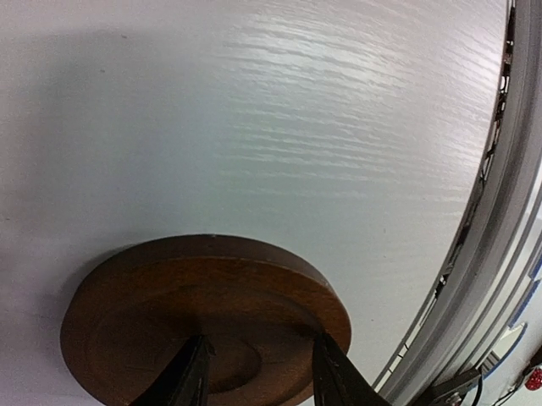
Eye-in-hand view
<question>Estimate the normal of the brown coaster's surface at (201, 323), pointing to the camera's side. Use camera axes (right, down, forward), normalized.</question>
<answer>[0.19, 0.39, -0.90]</answer>
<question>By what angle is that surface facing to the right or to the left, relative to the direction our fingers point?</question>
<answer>to the right by 9°</answer>
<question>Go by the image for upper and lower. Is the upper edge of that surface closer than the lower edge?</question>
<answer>yes</answer>
